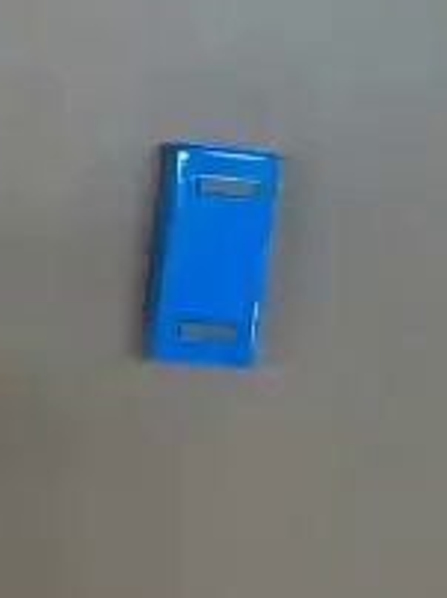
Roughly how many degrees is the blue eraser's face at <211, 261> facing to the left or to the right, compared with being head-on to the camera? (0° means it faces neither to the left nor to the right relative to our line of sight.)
To the right by 9°
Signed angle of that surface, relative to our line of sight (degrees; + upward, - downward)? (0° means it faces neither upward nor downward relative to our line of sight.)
-10
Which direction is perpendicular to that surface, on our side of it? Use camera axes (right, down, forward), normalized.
x=0.16, y=0.20, z=-0.97
